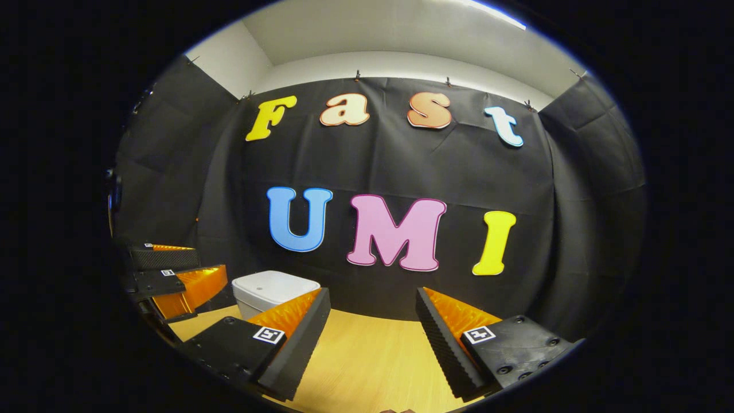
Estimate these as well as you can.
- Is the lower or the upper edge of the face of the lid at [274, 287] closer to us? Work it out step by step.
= Normal (right, down, forward): [0.08, -0.99, 0.08]
Result: lower
